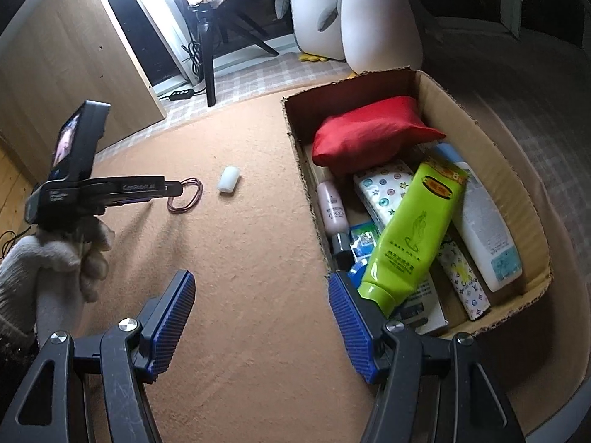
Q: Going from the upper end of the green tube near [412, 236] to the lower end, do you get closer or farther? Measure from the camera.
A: closer
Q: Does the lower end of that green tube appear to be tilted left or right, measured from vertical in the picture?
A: left
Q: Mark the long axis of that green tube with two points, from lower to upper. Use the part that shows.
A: [374, 310] and [441, 159]
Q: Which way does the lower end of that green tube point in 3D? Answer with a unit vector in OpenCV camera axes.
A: (-0.57, 0.73, -0.37)
